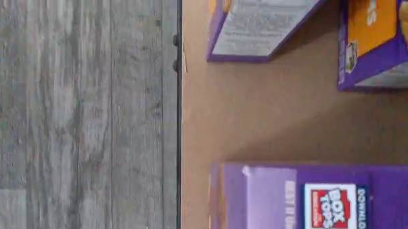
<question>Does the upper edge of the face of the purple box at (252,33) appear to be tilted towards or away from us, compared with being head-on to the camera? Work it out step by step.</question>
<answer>Normal (right, down, forward): (-0.01, 0.99, -0.13)
Result: towards us</answer>
